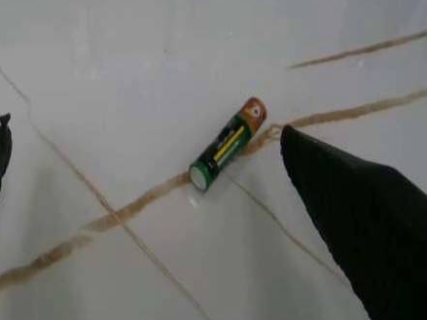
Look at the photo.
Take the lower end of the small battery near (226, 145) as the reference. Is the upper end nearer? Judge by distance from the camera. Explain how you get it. Ends: upper (263, 104); lower (192, 183)
Axis, lower to upper (right, down, forward): (0.61, -0.53, 0.58)
Result: no
